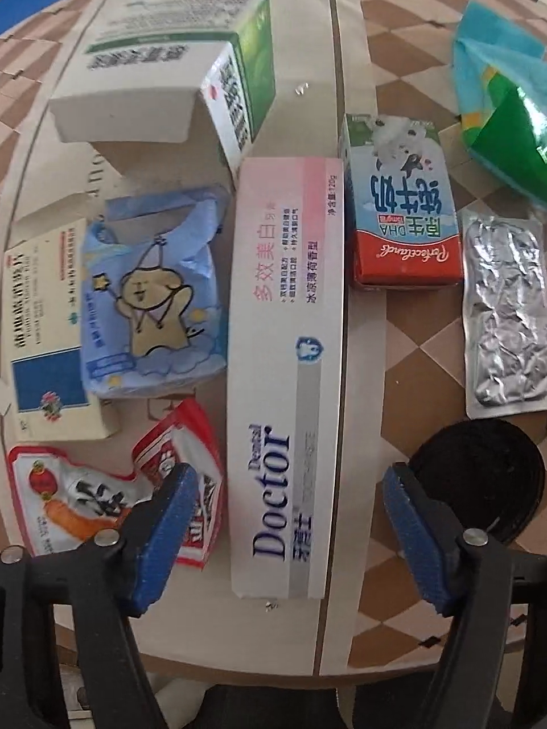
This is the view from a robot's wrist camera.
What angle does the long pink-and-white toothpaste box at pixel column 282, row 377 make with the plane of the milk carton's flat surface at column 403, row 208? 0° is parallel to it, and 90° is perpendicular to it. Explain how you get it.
Ends: upper column 292, row 155; lower column 274, row 599
Axis, lower to upper (right, down, forward): (0.04, -1.00, 0.01)
Other normal: (-0.05, 0.03, -1.00)
Result: 2°.
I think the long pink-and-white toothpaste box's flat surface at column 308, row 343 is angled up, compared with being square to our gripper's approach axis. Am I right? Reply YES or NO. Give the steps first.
Normal (right, down, forward): (-0.13, 0.01, -0.99)
Fingers: (0.03, -0.23, 0.97)
Result: YES
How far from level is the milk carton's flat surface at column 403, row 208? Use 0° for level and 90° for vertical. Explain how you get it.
Normal (right, down, forward): (-0.05, 0.03, -1.00)
Up: (-0.06, 0.05, -1.00)
Result: 1°.
